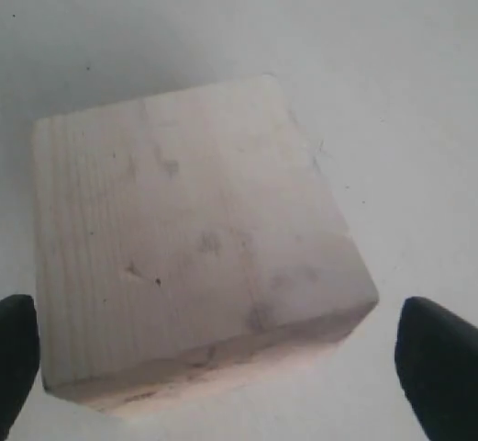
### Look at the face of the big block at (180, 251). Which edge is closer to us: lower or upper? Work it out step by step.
Normal (right, down, forward): (-0.02, -0.45, -0.89)
Result: lower

